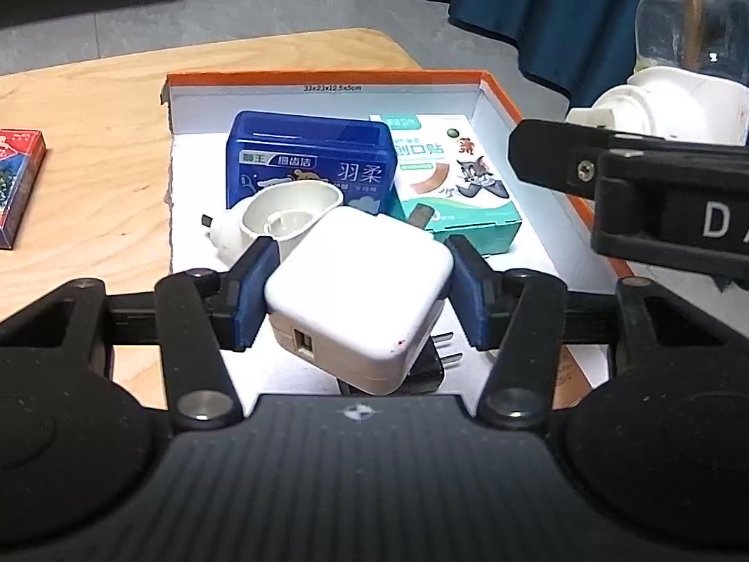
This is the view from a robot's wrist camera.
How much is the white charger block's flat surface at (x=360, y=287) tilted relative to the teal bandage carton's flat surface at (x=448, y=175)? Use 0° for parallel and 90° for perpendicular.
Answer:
11 degrees
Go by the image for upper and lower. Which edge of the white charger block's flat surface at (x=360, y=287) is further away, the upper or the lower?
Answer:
Upper
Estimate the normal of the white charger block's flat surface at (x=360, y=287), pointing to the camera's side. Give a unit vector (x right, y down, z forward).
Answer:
[-0.01, -0.57, -0.82]
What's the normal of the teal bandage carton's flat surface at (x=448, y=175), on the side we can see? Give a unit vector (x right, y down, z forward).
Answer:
[0.17, -0.58, -0.80]
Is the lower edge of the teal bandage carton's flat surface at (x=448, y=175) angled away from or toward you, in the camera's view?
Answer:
Toward
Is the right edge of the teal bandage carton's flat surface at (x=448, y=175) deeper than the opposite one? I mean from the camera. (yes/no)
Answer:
Yes
